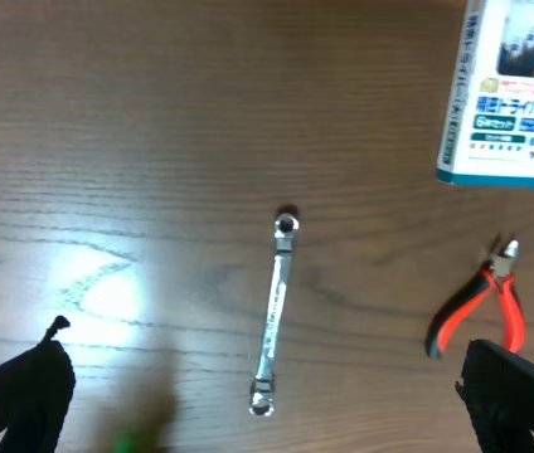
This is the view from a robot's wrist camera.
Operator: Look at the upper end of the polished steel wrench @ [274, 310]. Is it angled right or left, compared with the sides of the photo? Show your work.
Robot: Ends: upper [289, 213]; lower [258, 415]
Result: right
